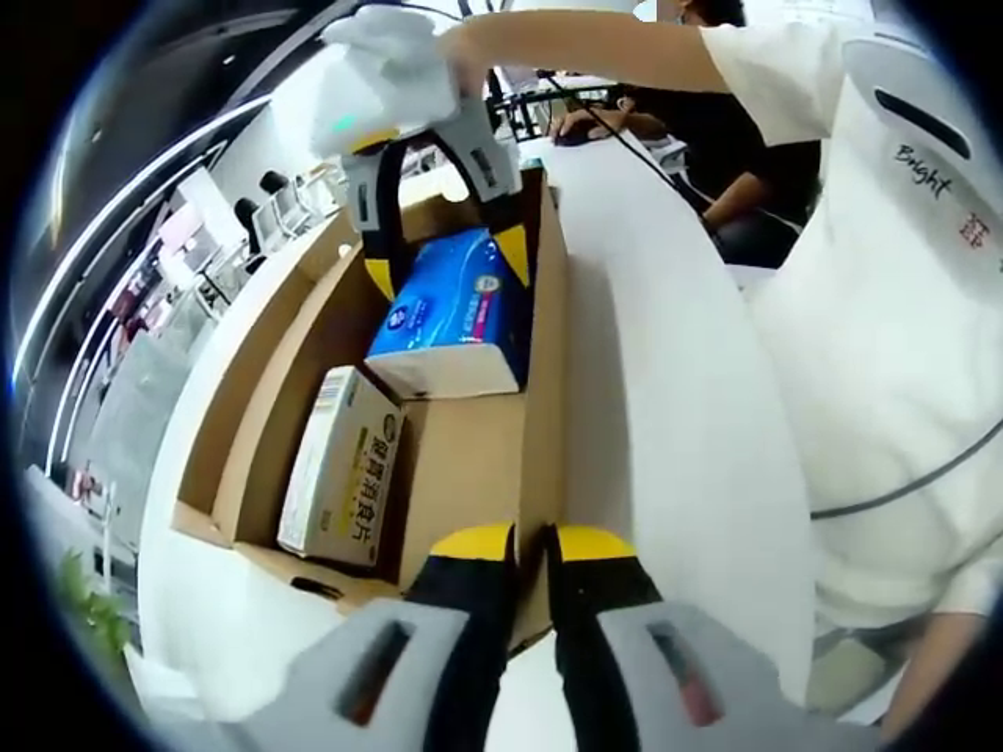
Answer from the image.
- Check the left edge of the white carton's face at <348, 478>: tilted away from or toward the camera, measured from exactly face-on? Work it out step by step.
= Normal (right, down, forward): [0.94, -0.10, -0.33]
Result: Toward the camera.
